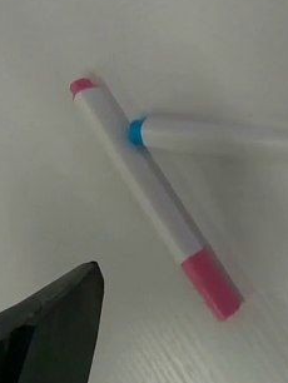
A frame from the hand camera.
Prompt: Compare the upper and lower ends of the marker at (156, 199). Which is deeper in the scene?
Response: Upper

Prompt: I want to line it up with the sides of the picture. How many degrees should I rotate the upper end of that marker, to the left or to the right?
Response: Turn it 33° right

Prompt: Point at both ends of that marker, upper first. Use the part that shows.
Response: (78, 79) and (231, 315)

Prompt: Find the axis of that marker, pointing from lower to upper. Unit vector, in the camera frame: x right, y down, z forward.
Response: x=-0.53, y=-0.83, z=0.19

